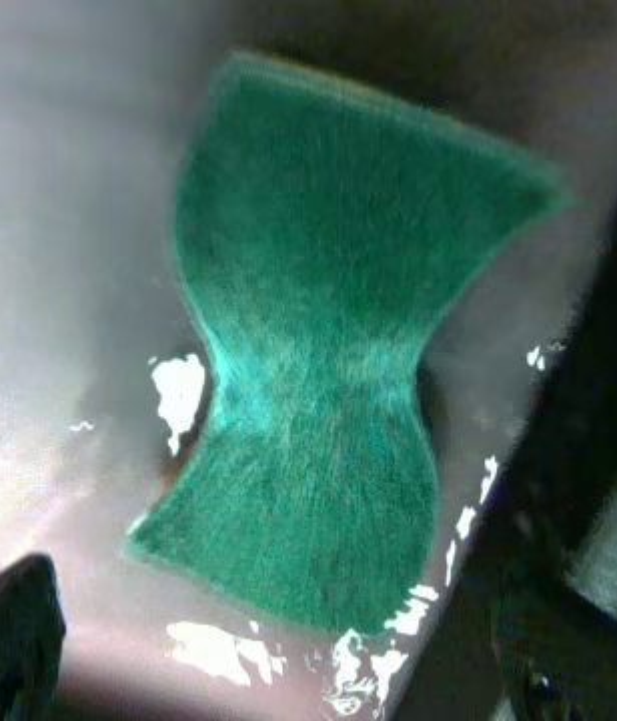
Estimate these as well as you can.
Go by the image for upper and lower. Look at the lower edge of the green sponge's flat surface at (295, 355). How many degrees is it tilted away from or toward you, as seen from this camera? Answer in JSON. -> {"direction": "away", "degrees": 21}
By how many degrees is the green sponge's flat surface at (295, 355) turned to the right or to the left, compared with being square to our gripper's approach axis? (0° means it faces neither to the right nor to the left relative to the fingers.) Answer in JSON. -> {"direction": "left", "degrees": 7}
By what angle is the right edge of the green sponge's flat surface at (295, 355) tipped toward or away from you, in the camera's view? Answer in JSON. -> {"direction": "toward", "degrees": 6}
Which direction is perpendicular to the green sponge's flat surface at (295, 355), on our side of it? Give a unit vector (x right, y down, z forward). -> (-0.08, 0.36, -0.93)
